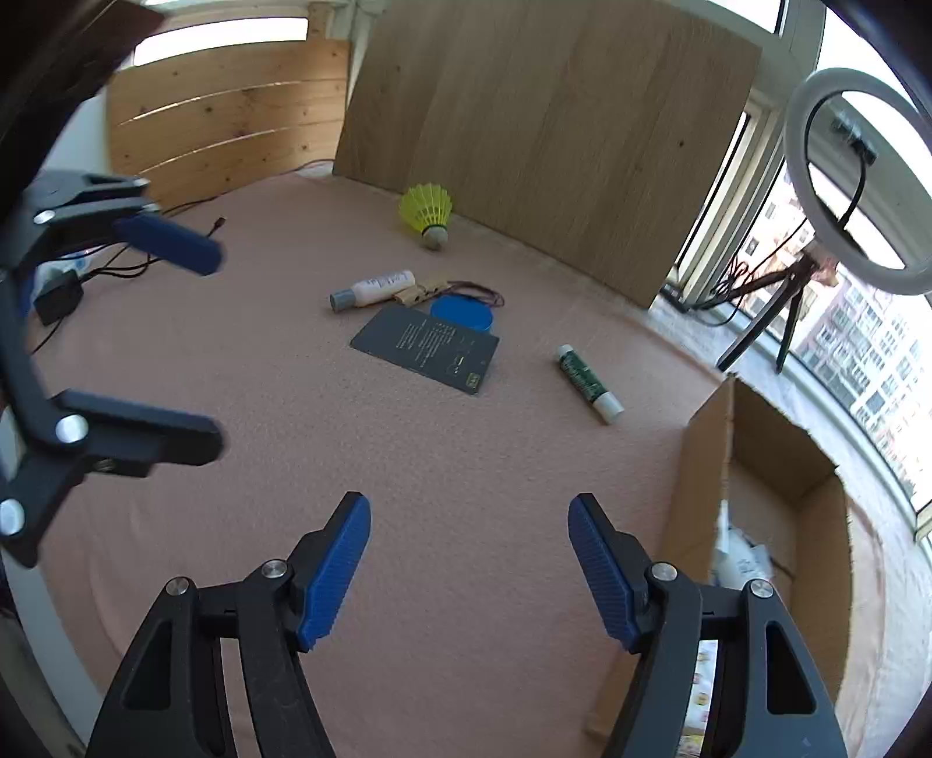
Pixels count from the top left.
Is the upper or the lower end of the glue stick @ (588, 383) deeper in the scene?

upper

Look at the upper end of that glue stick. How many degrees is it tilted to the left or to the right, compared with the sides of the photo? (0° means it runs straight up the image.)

left by 39°

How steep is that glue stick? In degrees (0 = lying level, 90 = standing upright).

0°

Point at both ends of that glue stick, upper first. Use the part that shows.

(558, 348) and (617, 419)

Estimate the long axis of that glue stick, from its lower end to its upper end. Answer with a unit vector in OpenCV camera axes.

(-0.47, -0.71, 0.53)

